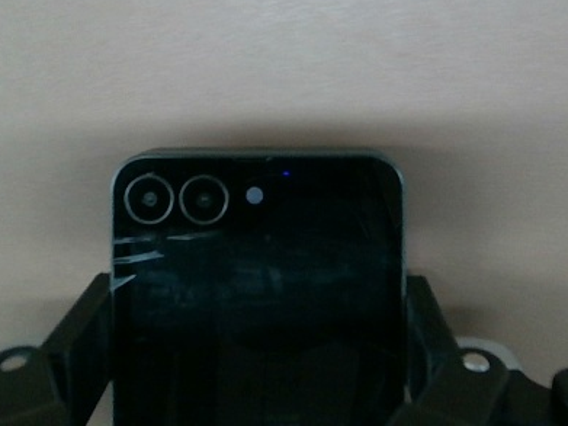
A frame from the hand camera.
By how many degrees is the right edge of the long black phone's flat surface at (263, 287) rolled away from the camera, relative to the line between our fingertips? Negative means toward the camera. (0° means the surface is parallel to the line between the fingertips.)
0
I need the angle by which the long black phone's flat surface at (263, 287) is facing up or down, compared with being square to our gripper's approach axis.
Up by 7 degrees
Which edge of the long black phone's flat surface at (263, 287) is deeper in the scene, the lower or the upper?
The lower edge
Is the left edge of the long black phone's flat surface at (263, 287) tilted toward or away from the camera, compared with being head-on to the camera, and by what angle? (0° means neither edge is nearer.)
Away from the camera by 3 degrees
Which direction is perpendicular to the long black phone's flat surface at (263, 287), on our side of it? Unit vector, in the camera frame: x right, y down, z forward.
x=-0.02, y=0.19, z=-0.98
